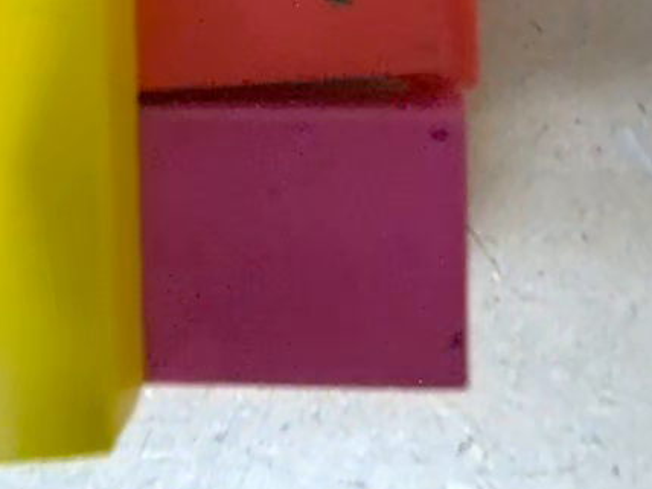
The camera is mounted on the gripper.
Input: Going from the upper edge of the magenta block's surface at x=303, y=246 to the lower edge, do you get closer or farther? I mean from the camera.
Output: farther
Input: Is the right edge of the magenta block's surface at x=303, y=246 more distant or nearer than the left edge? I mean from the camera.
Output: nearer
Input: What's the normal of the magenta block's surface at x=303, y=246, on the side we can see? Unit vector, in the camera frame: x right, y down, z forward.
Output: x=-0.13, y=0.33, z=-0.93
